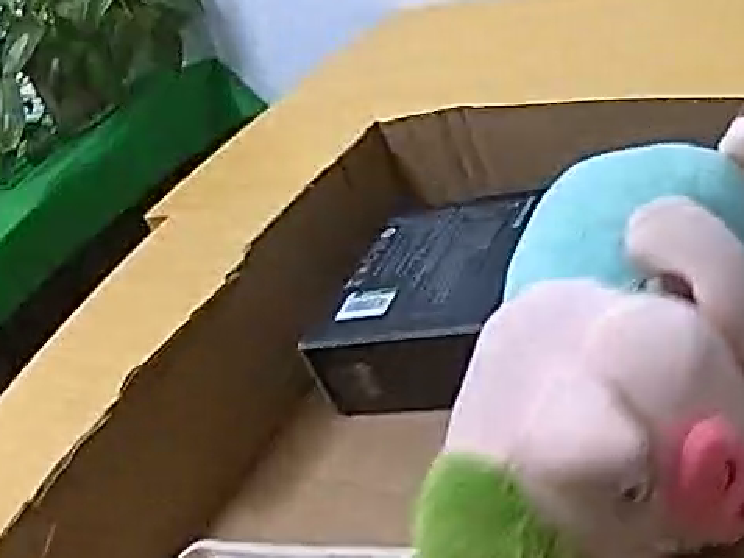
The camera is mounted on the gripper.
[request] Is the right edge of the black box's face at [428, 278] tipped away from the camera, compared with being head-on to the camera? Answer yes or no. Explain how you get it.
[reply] Normal (right, down, forward): (-0.43, -0.77, -0.48)
Result: no
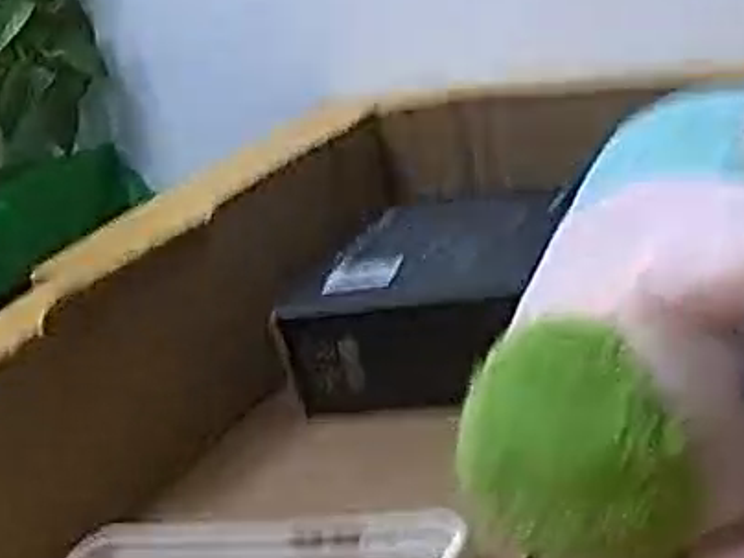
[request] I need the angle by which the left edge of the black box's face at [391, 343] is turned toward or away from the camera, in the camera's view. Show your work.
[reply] Normal (right, down, forward): (-0.41, 0.38, -0.83)
Result: away by 25 degrees
